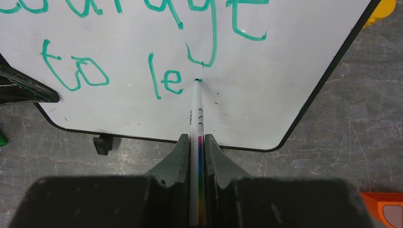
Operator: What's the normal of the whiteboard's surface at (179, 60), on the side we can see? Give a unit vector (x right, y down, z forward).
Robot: x=-0.11, y=0.73, z=-0.67
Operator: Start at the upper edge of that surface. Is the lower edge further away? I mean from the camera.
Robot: Yes.
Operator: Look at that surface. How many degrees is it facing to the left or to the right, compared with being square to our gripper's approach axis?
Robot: To the left by 6°.
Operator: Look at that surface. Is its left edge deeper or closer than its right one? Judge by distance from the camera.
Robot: Deeper.
